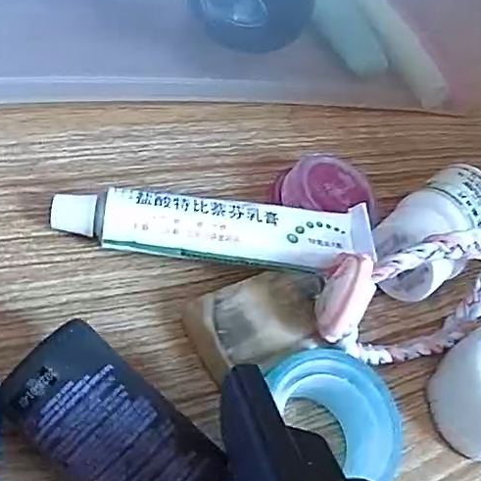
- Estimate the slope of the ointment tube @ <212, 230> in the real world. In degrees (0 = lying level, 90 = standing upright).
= 9°
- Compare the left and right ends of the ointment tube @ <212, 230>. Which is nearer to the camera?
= the left end
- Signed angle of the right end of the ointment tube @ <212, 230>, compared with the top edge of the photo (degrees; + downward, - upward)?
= 6
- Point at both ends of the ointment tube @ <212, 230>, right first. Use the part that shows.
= <375, 248> and <49, 212>
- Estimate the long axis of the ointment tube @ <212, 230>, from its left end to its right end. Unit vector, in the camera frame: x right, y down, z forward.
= x=0.98, y=0.11, z=0.19
